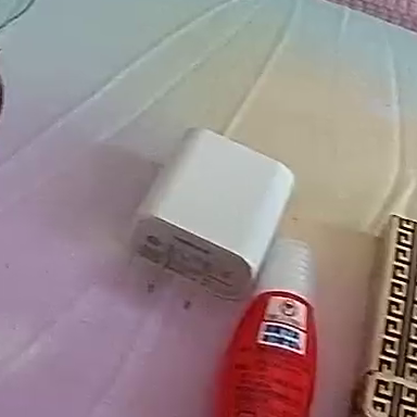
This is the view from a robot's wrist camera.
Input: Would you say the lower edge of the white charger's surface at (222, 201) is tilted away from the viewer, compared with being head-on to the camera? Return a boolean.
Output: false
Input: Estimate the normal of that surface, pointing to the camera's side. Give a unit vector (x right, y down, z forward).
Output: (0.22, -0.56, -0.80)
